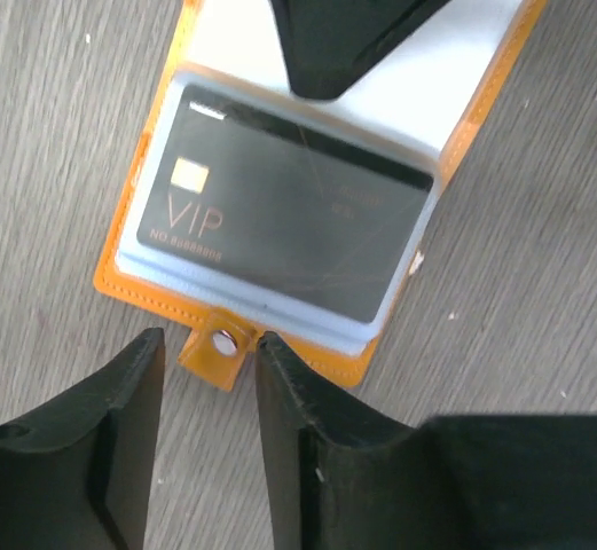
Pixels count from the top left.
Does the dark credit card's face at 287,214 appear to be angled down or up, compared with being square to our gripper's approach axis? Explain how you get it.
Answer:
Normal (right, down, forward): (0.08, 0.22, -0.97)
Fingers: (-0.11, -0.76, 0.64)
Result: up
